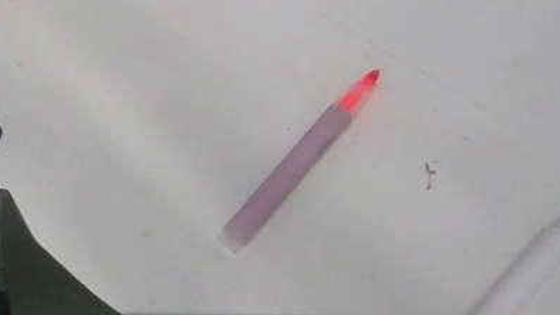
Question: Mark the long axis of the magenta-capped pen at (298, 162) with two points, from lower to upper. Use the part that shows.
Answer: (225, 245) and (378, 70)

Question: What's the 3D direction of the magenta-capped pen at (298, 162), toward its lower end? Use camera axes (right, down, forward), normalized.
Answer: (-0.60, 0.76, -0.25)

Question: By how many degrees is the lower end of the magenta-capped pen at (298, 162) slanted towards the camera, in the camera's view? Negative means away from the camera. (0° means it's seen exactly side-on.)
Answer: 16

